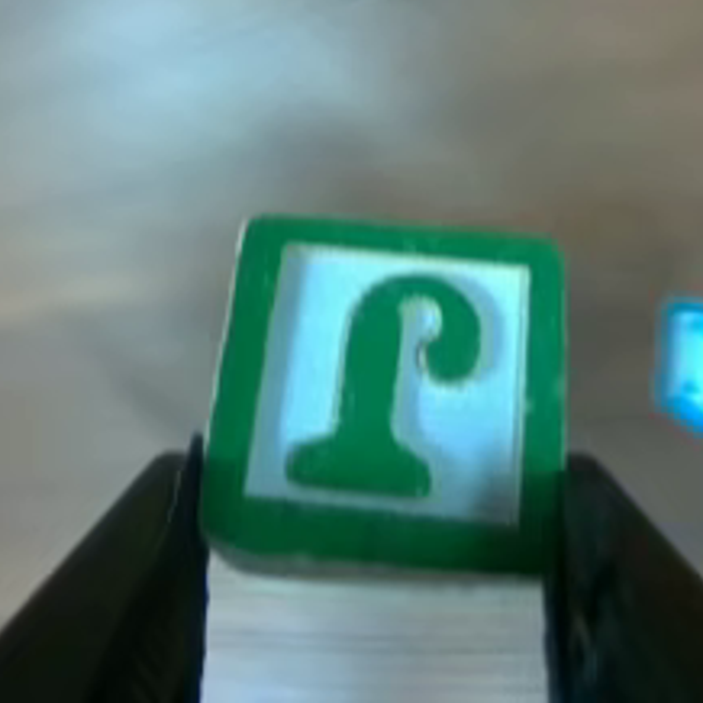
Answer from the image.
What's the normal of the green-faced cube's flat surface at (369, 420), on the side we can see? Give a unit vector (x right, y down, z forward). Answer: x=-0.04, y=-0.30, z=-0.95
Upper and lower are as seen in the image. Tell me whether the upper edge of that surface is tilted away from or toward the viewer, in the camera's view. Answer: away from the viewer
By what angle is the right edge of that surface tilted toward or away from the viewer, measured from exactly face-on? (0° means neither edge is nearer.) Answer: 2 deg toward the viewer
